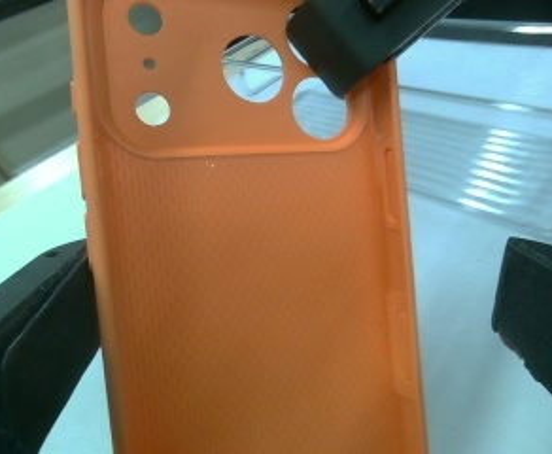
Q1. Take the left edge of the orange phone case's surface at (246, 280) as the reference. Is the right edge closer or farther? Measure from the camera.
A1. farther

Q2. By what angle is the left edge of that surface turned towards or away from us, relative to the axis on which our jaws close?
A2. towards by 12°

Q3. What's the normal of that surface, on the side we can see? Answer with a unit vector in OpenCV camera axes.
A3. [0.26, 0.01, -0.97]

